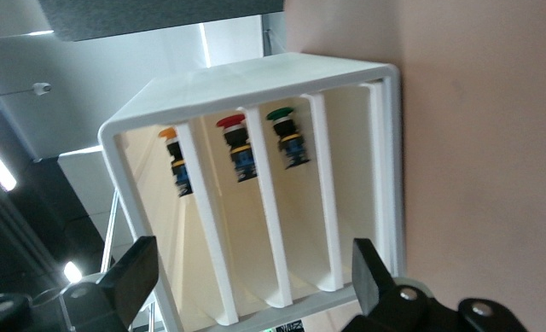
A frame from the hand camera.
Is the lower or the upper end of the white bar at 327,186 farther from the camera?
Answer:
lower
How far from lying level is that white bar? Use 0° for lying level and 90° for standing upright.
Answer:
1 deg
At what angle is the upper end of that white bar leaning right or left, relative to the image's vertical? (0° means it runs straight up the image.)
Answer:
left by 7 deg
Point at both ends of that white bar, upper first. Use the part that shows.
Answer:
316,93 and 338,290
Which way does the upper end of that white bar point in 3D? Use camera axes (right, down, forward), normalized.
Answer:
(-0.15, -0.91, -0.39)
